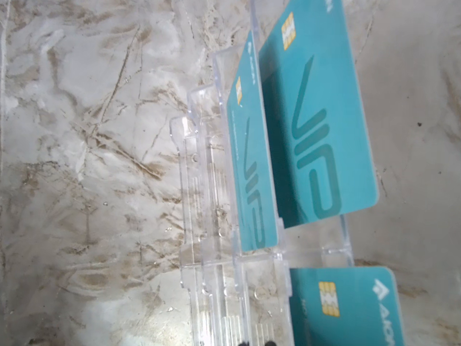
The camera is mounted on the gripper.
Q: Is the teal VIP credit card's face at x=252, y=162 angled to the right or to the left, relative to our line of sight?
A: To the left.
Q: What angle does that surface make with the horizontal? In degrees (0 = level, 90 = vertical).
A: 59 degrees.
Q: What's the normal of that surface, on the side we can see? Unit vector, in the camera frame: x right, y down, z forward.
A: x=-0.97, y=0.01, z=-0.26
